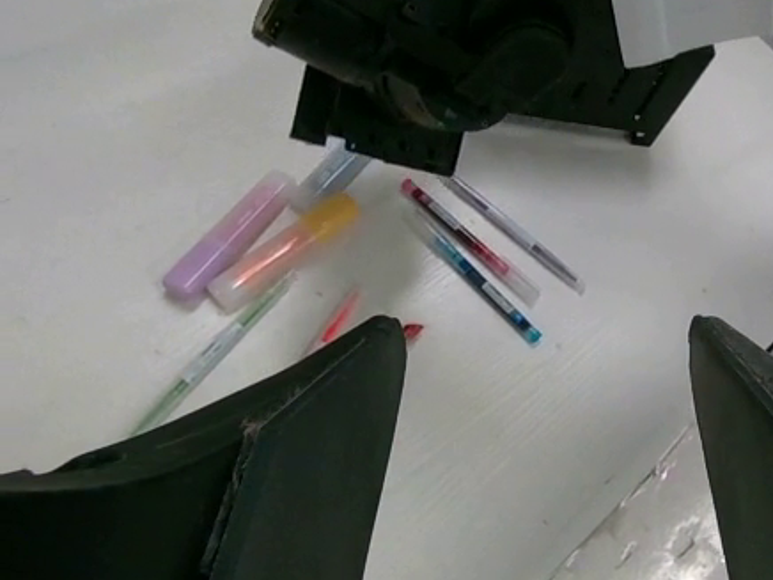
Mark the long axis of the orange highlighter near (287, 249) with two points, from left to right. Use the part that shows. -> (216, 302) and (354, 201)
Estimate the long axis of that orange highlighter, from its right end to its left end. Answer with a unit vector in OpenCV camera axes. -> (-0.74, 0.63, -0.25)
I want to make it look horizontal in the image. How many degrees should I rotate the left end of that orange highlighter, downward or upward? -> Turn it up by 36°.
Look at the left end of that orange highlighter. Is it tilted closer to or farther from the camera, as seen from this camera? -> Closer.
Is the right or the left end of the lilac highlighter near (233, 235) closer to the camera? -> Left.
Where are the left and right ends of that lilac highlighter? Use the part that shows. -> (171, 296) and (290, 177)
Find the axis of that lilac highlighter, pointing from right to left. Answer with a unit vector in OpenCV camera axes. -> (-0.52, 0.71, -0.47)
